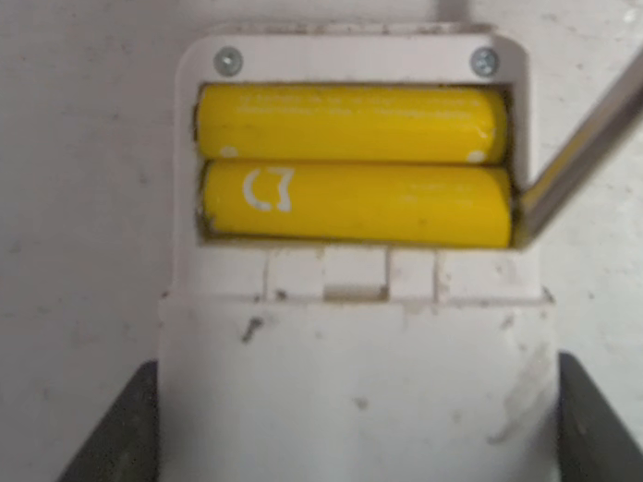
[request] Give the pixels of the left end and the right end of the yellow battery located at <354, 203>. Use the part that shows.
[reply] <201, 199> and <511, 208>
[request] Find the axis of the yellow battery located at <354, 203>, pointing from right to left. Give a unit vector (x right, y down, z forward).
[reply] [-1.00, -0.02, 0.08]
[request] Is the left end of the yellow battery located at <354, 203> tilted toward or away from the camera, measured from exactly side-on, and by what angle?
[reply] 2° away.
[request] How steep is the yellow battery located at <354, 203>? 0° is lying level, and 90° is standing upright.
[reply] 2°.
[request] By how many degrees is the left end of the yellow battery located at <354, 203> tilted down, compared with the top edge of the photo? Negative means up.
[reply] -2
